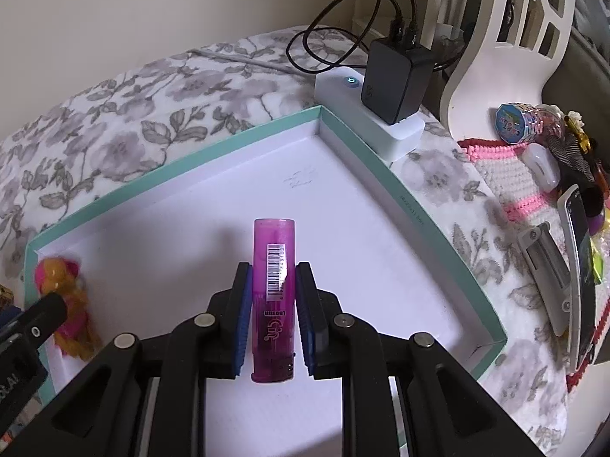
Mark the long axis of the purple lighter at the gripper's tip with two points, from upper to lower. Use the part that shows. (274, 219) and (273, 382)
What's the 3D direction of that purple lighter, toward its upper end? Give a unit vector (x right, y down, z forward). (-0.03, -0.96, 0.27)
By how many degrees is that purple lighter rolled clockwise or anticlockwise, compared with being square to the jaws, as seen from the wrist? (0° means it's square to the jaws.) 0°.
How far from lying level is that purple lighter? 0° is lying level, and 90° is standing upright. 11°.
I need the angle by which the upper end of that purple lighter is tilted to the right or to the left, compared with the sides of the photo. 0°.
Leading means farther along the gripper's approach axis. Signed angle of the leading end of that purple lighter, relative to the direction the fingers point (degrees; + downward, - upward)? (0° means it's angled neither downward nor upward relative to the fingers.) -53
